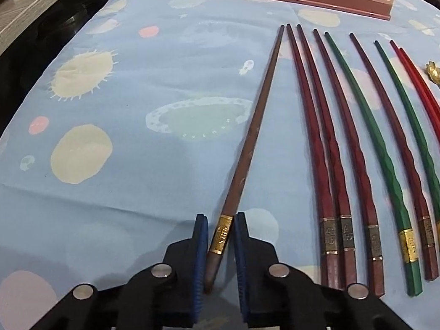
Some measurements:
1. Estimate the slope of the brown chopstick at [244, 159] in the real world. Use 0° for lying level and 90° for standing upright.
0 deg
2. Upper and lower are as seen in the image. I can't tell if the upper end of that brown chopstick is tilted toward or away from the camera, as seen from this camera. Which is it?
away
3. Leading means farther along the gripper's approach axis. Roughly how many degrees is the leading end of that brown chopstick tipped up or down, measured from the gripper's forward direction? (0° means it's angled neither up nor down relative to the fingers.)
42 deg up
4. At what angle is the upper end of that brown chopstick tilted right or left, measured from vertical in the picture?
17 deg right
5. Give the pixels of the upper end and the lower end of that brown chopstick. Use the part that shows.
[282, 25] and [202, 291]
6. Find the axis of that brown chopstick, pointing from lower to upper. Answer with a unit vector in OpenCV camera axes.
[0.29, -0.82, 0.49]
